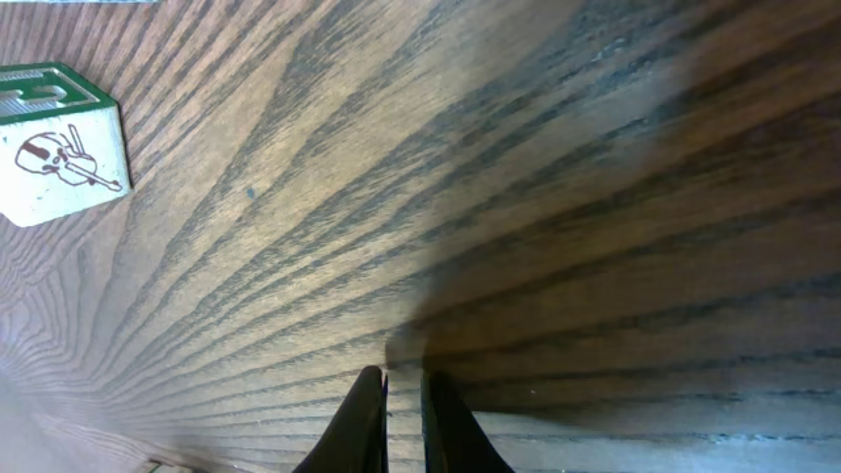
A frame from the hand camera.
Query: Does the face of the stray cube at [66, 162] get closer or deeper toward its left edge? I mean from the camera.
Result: Closer.
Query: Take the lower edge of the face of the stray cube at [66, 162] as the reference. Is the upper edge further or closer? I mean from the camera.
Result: Closer.
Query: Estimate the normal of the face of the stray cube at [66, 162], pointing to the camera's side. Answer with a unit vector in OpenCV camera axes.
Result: [0.81, 0.52, -0.28]
